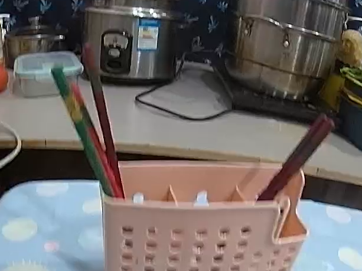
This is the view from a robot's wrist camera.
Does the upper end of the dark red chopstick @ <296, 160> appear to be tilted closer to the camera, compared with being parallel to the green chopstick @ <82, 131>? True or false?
False.
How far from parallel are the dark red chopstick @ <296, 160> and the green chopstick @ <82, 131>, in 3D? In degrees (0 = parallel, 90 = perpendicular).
44 deg.
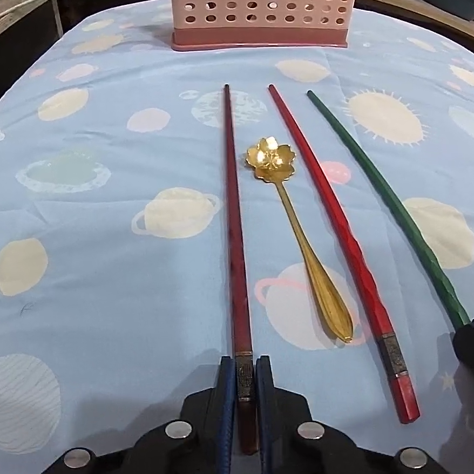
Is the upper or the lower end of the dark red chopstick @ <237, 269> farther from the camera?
Upper.
